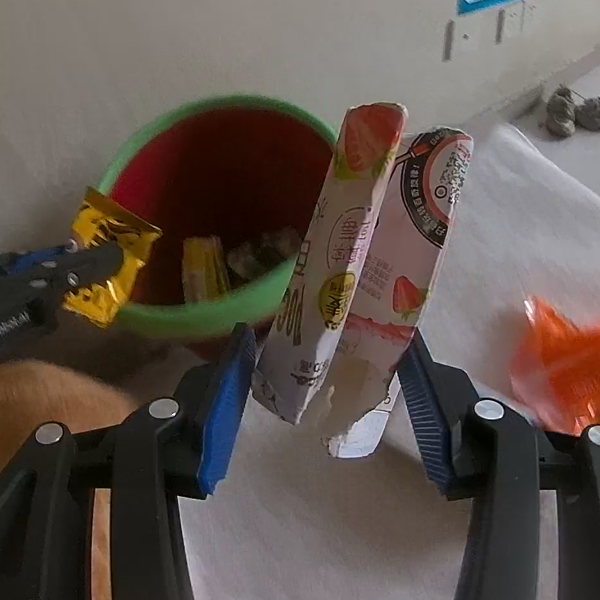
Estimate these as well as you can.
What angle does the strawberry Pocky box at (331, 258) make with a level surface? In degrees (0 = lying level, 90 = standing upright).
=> 33°.
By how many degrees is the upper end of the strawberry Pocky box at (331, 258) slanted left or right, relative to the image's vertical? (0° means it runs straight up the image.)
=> 20° right.
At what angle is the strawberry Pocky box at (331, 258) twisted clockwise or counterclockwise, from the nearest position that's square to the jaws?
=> 20° clockwise.
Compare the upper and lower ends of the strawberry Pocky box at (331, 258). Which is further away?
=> The lower end.
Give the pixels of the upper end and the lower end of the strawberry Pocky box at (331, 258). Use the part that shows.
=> (387, 100) and (274, 416)
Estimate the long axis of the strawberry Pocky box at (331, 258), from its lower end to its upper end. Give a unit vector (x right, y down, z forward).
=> (0.32, -0.92, -0.24)
